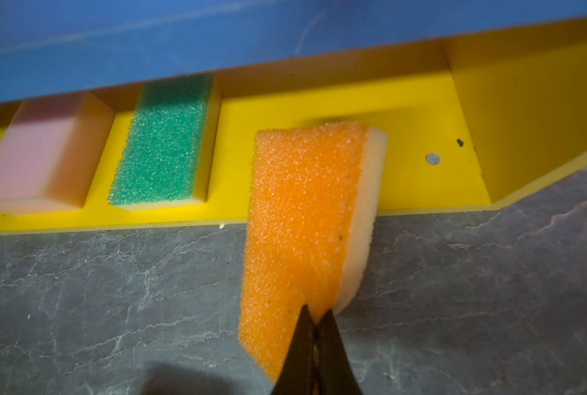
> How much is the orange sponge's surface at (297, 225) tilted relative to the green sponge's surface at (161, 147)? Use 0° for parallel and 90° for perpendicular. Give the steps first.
Normal (right, down, forward): x=-0.75, y=-0.07, z=-0.66
Other normal: x=-0.21, y=-0.33, z=-0.92
Result: 38°
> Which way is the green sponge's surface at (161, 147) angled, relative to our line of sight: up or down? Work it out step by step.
Normal (right, down, forward): x=-0.21, y=-0.33, z=-0.92
Result: up
